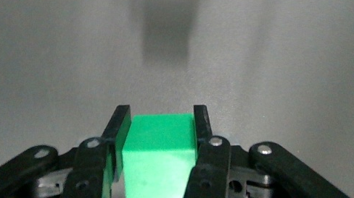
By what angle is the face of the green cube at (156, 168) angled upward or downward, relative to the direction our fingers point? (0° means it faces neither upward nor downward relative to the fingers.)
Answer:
6° down
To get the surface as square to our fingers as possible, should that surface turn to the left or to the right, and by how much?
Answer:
0°
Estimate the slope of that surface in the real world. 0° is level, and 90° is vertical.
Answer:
7°
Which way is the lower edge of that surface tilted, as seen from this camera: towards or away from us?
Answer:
away
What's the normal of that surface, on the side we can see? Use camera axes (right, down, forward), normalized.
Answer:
x=-0.02, y=0.42, z=-0.91
